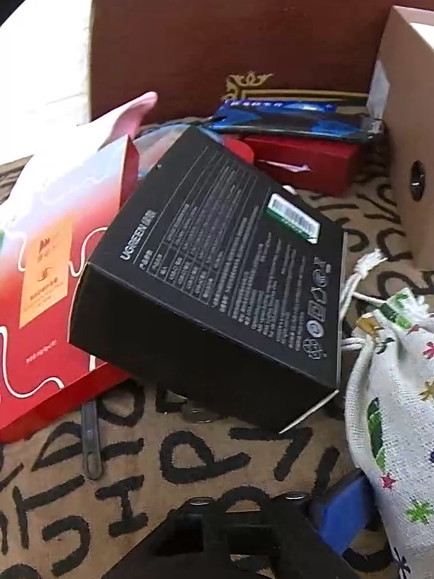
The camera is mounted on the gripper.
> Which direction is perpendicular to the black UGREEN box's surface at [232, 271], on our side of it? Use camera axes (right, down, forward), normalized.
x=0.45, y=-0.54, z=-0.71
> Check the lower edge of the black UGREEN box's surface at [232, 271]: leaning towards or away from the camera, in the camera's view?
towards
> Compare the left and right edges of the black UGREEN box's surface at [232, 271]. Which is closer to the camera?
left
